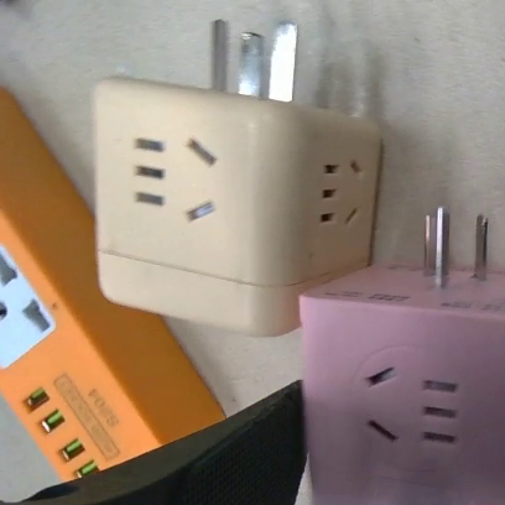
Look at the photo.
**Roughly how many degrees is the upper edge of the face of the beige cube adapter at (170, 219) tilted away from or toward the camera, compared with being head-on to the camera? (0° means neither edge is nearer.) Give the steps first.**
Normal (right, down, forward): x=-0.57, y=0.14, z=-0.81
Result: toward by 7 degrees

